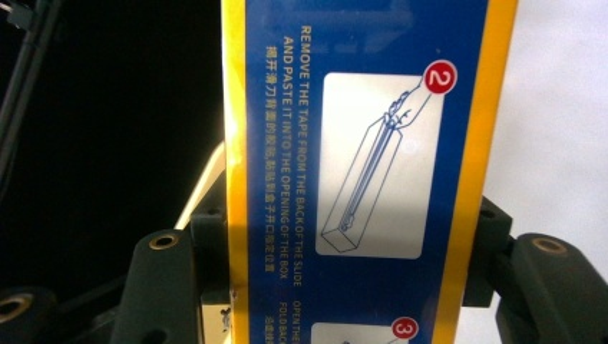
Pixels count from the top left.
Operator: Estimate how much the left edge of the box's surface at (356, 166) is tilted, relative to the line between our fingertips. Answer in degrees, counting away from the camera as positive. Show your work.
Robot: Normal (right, down, forward): (-0.04, 0.23, -0.97)
Line between the fingertips: (1.00, 0.01, 0.01)
Result: 3
